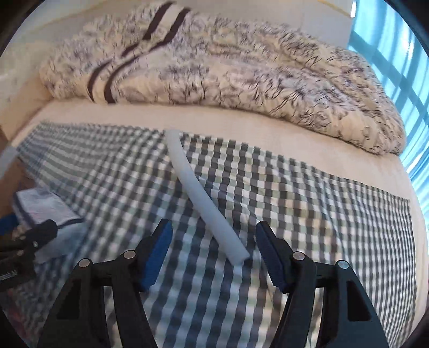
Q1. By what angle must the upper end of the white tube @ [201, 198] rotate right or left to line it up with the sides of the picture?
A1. turn it right by 30°

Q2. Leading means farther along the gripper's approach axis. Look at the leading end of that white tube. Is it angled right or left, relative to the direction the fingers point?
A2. left

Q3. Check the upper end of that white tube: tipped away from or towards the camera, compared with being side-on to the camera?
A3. away

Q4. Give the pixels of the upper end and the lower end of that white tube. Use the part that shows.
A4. [164, 131] and [240, 264]

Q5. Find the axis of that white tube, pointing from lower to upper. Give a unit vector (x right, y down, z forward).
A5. x=-0.49, y=-0.72, z=0.50

